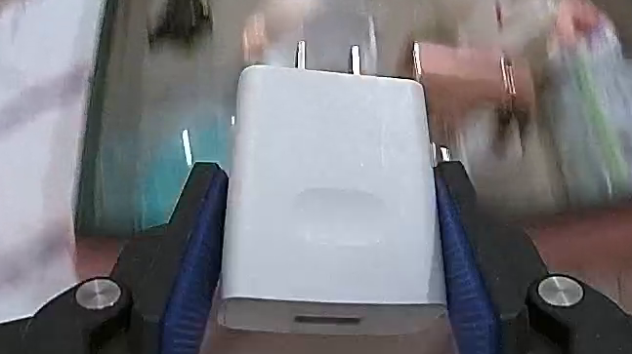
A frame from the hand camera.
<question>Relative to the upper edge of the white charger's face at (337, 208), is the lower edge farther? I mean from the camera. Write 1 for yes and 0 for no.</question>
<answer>0</answer>
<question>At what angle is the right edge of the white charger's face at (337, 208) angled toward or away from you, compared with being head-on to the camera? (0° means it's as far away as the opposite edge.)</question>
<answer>7° away from me</answer>
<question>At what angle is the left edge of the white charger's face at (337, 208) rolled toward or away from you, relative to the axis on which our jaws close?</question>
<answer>5° toward me</answer>
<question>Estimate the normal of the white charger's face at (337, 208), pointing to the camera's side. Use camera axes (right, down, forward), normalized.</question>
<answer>[0.09, -0.40, -0.91]</answer>
